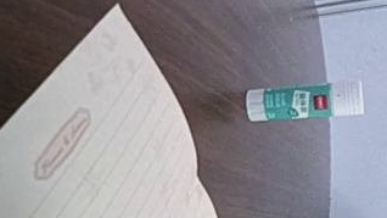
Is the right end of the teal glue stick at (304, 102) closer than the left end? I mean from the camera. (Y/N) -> Y
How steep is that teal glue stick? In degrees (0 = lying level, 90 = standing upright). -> 90 deg
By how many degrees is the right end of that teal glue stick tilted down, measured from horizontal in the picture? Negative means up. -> -5
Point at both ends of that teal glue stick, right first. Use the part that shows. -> (362, 98) and (247, 107)
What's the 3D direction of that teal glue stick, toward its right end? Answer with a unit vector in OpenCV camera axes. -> x=0.90, y=-0.10, z=-0.43
